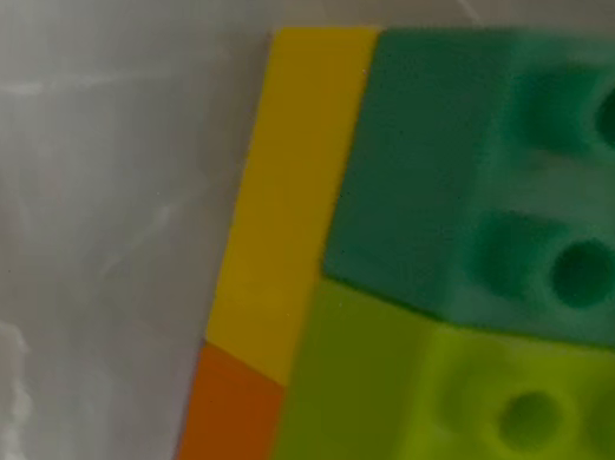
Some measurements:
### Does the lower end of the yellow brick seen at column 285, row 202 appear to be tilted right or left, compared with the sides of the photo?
left

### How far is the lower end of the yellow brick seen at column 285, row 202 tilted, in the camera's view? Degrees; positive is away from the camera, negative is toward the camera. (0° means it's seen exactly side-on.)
5

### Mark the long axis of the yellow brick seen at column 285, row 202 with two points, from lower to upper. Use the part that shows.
column 243, row 373 and column 328, row 24

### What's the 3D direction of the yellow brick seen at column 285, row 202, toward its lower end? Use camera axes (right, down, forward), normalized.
x=-0.22, y=0.97, z=0.11

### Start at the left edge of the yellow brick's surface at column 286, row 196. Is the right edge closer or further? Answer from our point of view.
closer

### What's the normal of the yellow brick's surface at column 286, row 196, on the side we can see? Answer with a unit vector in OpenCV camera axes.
x=-0.79, y=-0.11, z=-0.61

